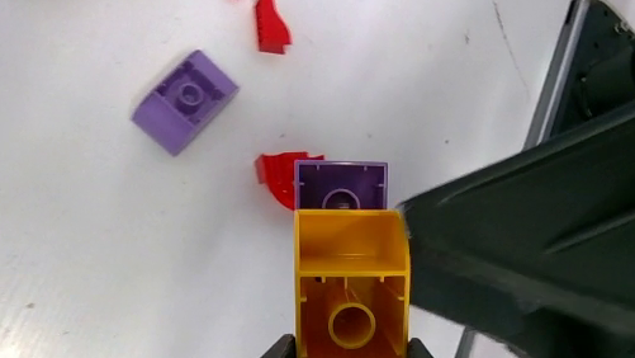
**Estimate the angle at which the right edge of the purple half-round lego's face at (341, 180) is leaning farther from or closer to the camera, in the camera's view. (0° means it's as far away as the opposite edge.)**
4° farther from the camera

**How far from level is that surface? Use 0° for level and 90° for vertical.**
28°

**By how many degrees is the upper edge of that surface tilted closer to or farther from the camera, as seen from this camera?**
6° closer to the camera

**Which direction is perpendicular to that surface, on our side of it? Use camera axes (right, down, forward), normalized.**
(0.03, 0.09, -1.00)

